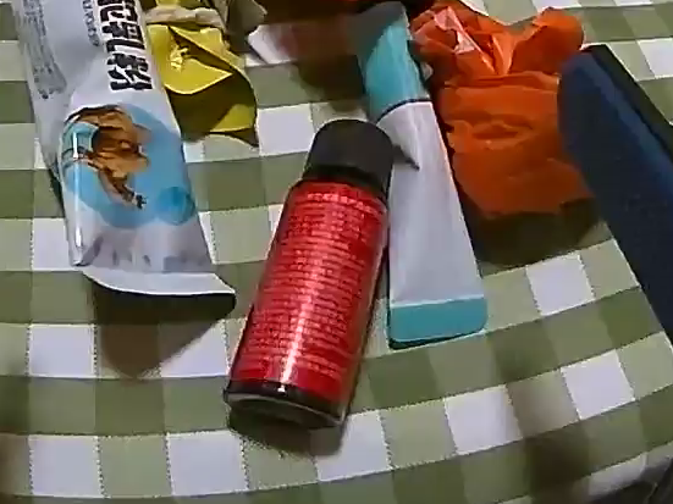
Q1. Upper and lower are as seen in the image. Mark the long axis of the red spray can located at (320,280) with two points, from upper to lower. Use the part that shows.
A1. (356,119) and (278,438)

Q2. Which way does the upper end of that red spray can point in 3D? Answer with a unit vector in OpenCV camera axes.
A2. (0.18, -0.87, 0.46)

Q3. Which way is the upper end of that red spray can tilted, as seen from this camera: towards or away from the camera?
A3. away

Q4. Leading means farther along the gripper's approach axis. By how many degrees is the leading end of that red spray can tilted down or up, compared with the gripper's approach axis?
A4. up by 17 degrees

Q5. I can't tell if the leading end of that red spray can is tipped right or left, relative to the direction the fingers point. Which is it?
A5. right

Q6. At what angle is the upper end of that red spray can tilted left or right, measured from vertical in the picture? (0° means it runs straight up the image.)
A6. right by 14 degrees

